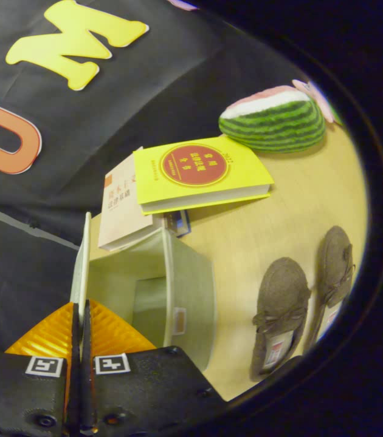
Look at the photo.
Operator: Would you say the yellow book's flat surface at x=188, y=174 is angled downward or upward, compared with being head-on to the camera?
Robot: Up.
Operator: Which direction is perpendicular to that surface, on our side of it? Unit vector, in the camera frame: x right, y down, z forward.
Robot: [-0.02, -0.56, -0.83]
